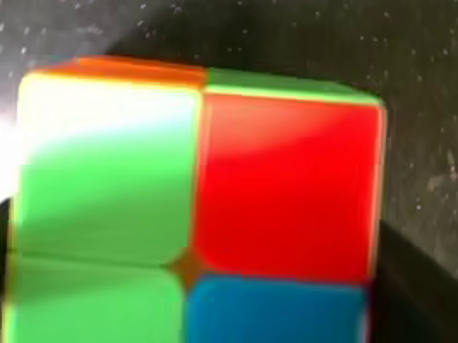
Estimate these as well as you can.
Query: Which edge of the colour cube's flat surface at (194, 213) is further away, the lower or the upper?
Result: lower
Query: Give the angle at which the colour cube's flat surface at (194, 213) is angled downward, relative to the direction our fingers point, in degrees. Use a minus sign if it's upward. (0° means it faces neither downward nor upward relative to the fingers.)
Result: -29
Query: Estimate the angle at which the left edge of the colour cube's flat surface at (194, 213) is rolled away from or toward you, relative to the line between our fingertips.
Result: 2° away
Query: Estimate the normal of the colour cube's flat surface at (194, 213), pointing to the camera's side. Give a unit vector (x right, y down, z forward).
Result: [0.04, 0.22, -0.97]
